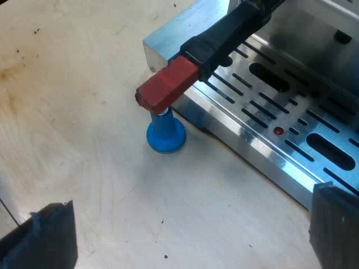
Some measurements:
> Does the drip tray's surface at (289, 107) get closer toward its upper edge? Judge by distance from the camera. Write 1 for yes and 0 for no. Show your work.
Normal (right, down, forward): (-0.08, -0.48, -0.87)
Result: 0
